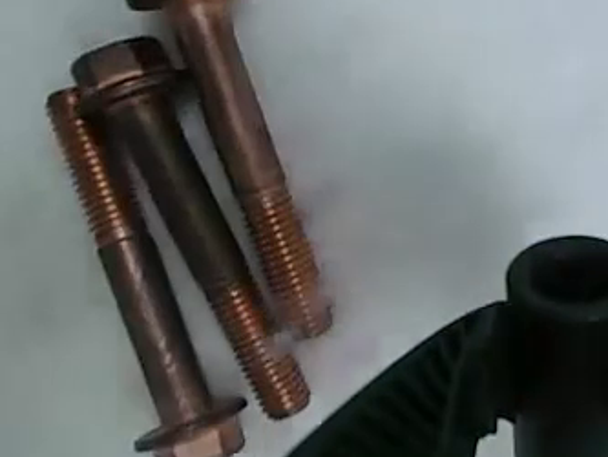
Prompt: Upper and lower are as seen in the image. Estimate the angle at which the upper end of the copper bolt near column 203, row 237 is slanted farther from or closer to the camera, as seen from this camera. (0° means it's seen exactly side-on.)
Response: 1 degree closer to the camera

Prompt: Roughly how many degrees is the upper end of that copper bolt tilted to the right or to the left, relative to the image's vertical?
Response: 27 degrees to the left

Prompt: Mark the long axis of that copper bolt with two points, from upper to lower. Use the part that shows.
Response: column 106, row 45 and column 293, row 414

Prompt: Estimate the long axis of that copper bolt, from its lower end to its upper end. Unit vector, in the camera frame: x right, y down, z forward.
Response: x=-0.41, y=-0.91, z=-0.06

